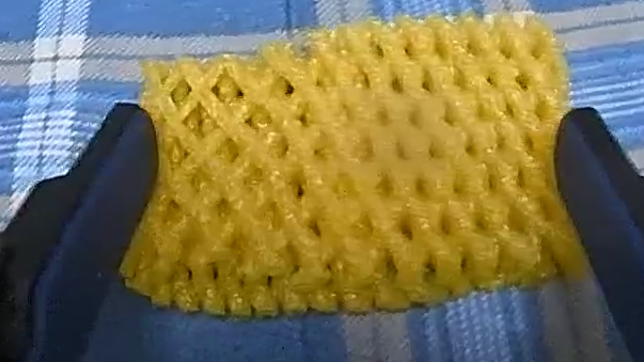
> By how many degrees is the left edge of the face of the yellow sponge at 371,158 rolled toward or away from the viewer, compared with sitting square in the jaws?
3° toward
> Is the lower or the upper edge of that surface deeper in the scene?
upper
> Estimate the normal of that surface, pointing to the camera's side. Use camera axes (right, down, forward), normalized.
(0.01, -0.30, -0.95)
